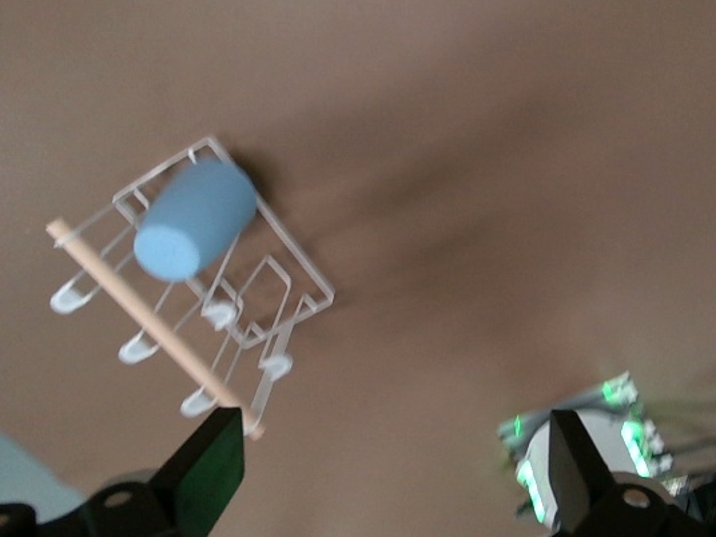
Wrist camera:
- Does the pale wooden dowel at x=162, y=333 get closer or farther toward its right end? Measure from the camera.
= Farther
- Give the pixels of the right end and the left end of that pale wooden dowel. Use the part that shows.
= x=263, y=433 and x=51, y=223
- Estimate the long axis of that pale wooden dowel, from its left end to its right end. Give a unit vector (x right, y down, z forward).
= (0.56, 0.74, 0.37)
